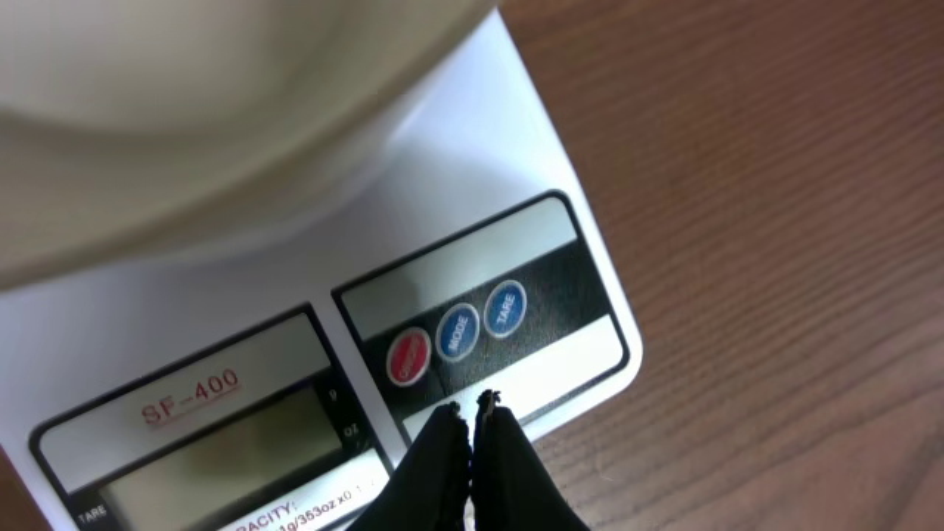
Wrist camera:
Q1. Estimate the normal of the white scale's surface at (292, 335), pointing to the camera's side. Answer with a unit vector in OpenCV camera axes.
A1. [0.21, 0.01, -0.98]

